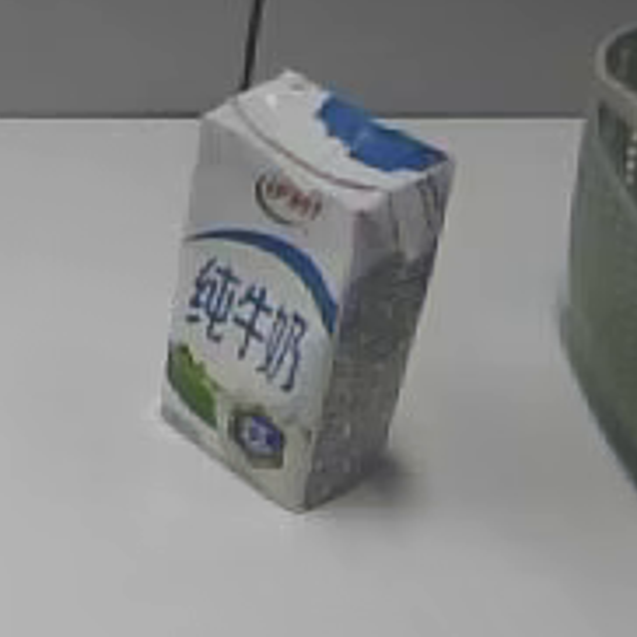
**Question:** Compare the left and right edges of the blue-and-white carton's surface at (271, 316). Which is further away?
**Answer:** the left edge

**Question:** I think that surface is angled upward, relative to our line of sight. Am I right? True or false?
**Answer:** false

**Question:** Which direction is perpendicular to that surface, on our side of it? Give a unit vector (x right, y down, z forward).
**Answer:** x=-0.70, y=0.25, z=-0.67

